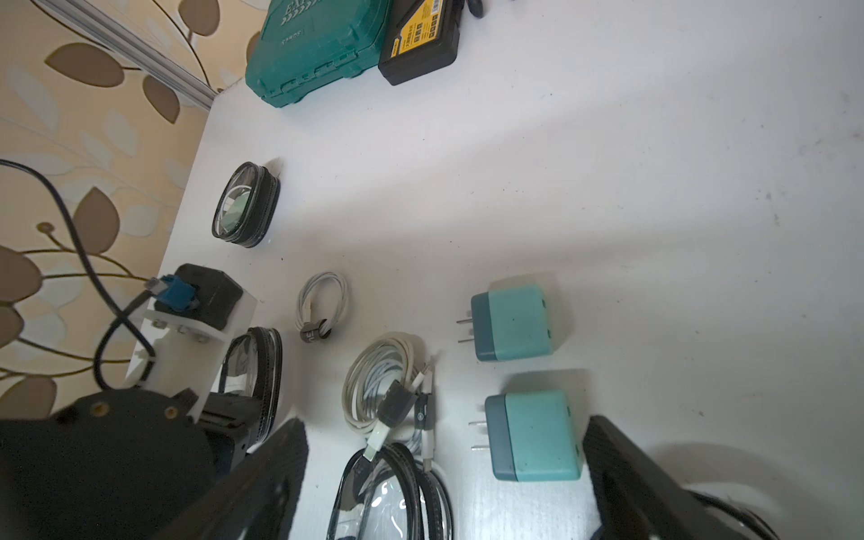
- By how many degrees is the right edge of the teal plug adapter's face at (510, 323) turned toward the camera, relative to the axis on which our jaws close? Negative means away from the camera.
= 22
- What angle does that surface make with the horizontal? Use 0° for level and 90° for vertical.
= 7 degrees
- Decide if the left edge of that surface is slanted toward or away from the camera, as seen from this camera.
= Away from the camera
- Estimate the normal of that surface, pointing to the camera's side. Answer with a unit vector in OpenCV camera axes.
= x=-0.39, y=-0.27, z=-0.88
